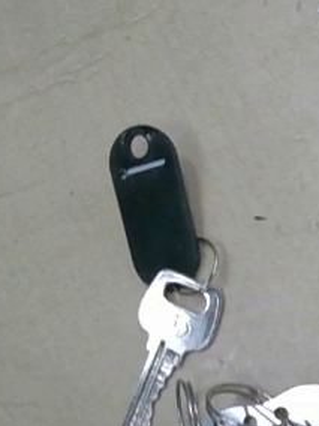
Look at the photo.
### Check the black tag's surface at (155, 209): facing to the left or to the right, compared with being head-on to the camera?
left

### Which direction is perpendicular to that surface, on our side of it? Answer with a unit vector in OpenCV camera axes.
[-0.48, -0.04, -0.88]

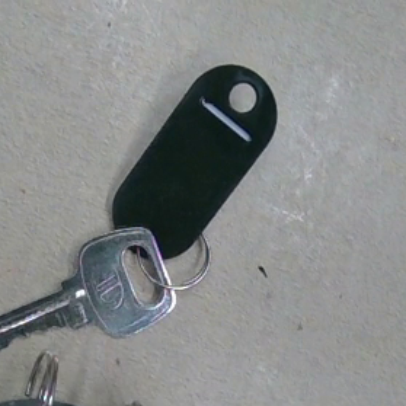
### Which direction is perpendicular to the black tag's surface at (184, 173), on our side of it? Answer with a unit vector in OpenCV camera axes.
[0.14, 0.06, -0.99]

